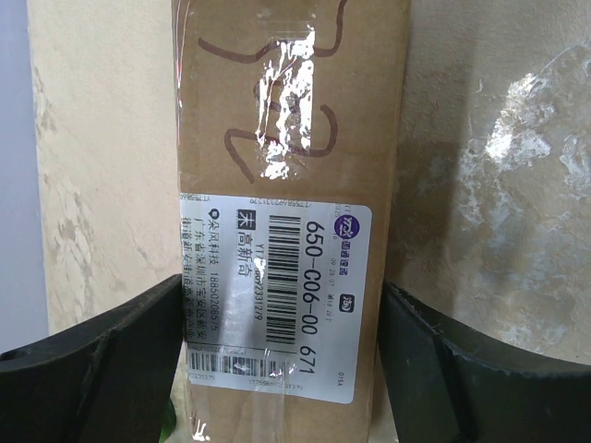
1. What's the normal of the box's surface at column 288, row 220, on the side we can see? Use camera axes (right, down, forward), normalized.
[-0.11, 0.19, -0.98]
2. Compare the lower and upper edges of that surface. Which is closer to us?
The upper edge
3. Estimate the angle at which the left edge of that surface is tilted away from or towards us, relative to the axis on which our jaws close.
Away from us by 6 degrees
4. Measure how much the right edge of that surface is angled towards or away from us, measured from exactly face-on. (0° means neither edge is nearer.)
Towards us by 7 degrees
